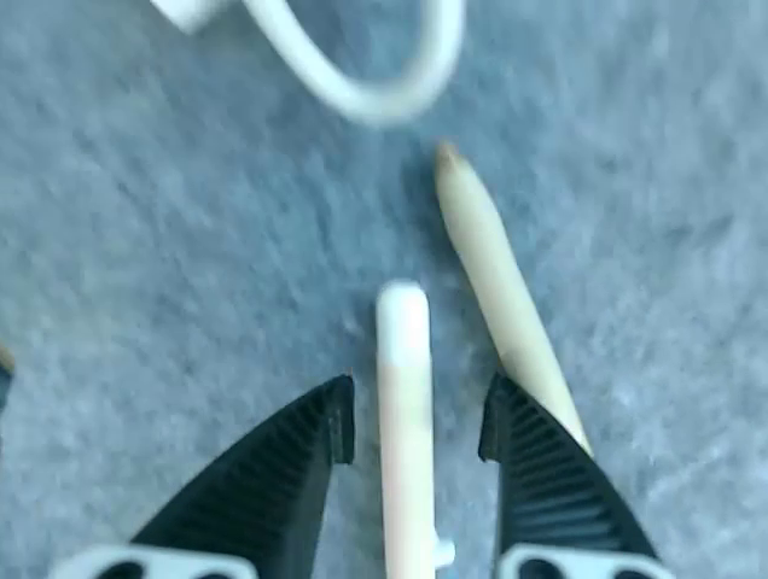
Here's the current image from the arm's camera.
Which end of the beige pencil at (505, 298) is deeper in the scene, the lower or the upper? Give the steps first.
Ends: upper (438, 145); lower (578, 460)
Axis, lower to upper (right, down, forward): (-0.43, -0.89, -0.14)
Result: the lower end
